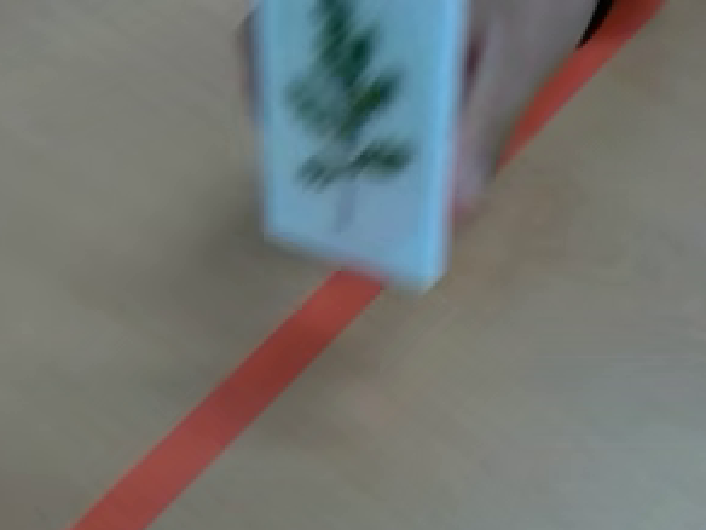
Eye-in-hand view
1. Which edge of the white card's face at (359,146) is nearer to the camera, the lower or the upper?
upper
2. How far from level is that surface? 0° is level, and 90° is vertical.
74°
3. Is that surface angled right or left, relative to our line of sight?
left
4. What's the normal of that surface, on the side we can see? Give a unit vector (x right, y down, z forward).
[-0.47, 0.44, -0.76]
